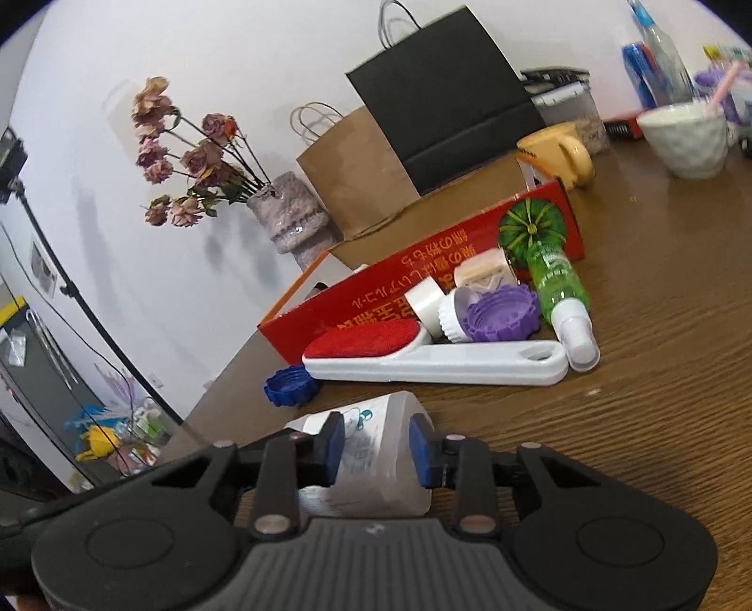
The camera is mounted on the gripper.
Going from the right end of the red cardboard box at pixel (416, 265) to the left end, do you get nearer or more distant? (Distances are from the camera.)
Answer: More distant
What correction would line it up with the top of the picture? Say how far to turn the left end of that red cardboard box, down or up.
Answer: Turn it up by 28°
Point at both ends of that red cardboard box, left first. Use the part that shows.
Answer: (269, 348) and (565, 190)
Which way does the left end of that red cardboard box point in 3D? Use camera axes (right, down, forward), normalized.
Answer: [-0.79, 0.41, 0.45]
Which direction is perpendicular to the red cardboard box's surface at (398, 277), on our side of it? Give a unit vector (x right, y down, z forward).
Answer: [-0.20, 0.52, -0.83]
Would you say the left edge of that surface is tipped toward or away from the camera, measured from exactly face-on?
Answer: Away
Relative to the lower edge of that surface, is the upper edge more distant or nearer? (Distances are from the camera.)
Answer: Nearer
